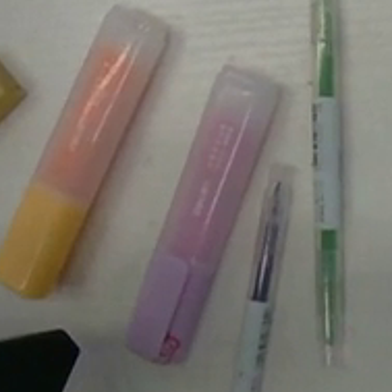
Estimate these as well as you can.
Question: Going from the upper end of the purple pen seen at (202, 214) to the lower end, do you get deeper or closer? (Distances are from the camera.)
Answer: deeper

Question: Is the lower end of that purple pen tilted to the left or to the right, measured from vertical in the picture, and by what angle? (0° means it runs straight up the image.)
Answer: 20° left

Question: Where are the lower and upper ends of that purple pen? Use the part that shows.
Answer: (150, 359) and (253, 73)

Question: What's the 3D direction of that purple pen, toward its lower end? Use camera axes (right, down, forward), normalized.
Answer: x=-0.32, y=0.93, z=0.18

